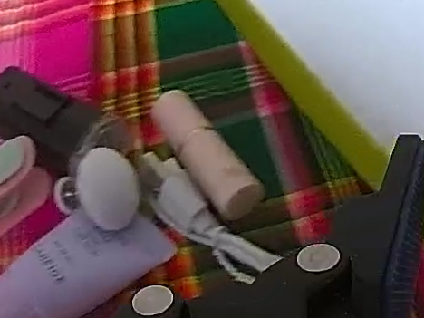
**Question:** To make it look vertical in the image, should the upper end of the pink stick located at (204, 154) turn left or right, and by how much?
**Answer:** Turn it 37° right

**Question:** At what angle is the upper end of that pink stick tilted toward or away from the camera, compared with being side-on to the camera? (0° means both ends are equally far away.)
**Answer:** 36° away

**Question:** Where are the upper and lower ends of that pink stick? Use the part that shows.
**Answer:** (161, 94) and (250, 212)

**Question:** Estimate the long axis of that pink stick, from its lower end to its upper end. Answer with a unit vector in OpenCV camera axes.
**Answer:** x=-0.51, y=-0.65, z=0.56

